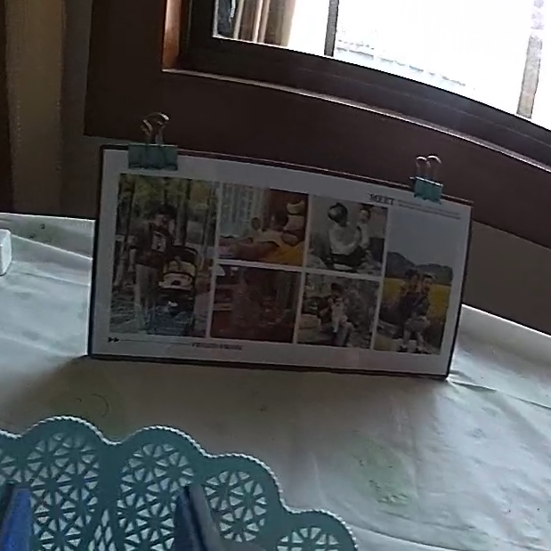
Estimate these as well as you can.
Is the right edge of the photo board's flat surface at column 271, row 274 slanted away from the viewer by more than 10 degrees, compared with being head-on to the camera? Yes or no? yes
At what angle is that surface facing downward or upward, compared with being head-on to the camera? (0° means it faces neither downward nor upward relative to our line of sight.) downward by 7 degrees
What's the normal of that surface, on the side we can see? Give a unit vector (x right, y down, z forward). (0.32, 0.12, -0.94)
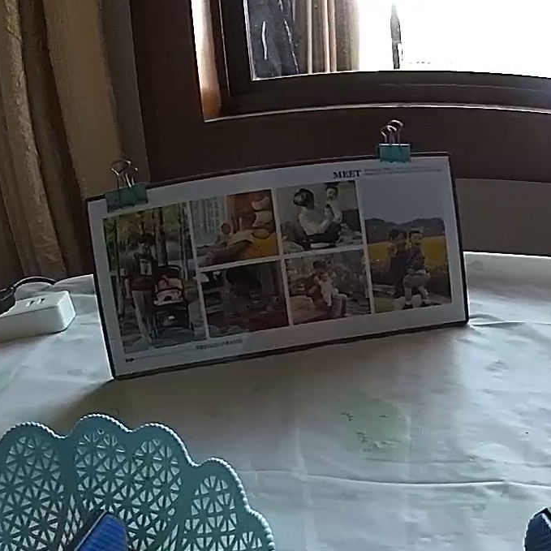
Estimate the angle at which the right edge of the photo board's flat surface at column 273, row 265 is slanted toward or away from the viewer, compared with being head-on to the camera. away from the viewer by 4 degrees
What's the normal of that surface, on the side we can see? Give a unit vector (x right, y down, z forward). (0.06, 0.03, -1.00)
